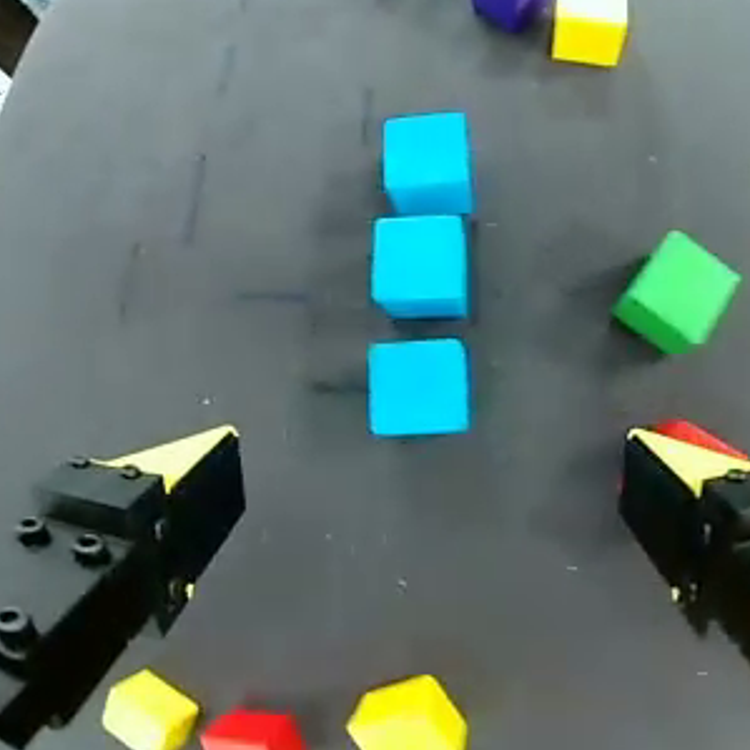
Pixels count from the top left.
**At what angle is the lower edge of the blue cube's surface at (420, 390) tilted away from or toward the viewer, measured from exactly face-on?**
toward by 5°

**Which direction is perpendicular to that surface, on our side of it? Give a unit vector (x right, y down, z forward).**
x=-0.21, y=-0.11, z=-0.97

